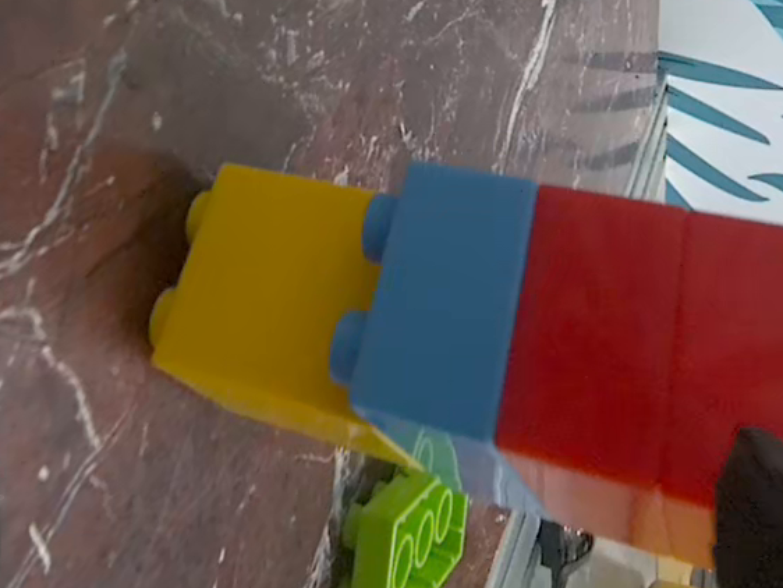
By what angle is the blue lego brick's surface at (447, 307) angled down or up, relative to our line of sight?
14° up
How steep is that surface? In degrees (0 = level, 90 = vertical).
88°
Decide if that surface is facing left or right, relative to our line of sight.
left
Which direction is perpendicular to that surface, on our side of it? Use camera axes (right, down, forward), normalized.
(-0.26, -0.25, -0.93)
